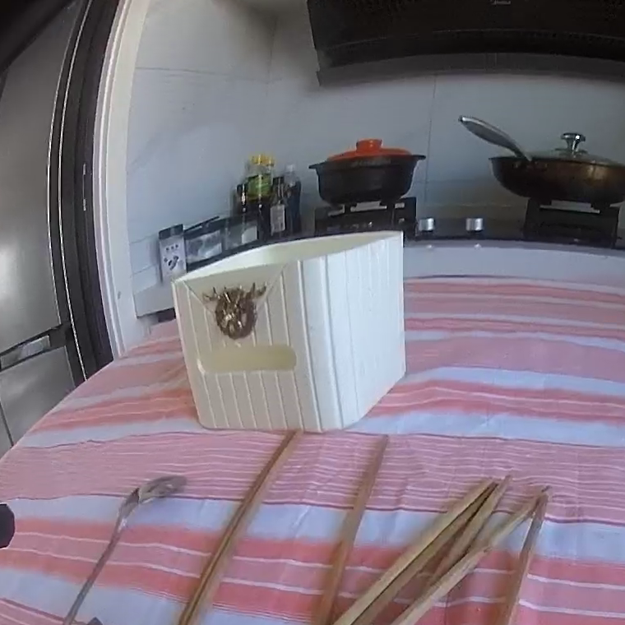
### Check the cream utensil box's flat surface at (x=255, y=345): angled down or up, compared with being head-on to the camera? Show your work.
Normal (right, down, forward): [-0.52, 0.28, -0.81]
Result: down

